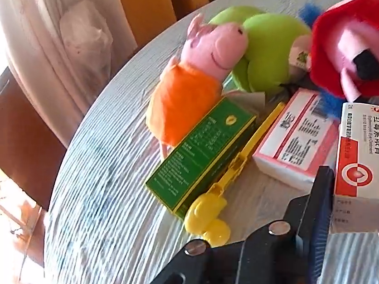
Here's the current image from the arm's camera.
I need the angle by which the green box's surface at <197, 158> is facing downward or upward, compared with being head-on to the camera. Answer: up by 27°
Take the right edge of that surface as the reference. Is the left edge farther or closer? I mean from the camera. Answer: farther
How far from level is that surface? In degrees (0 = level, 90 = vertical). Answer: 11°
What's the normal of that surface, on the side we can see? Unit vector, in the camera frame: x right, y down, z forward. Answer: (-0.29, -0.48, -0.83)
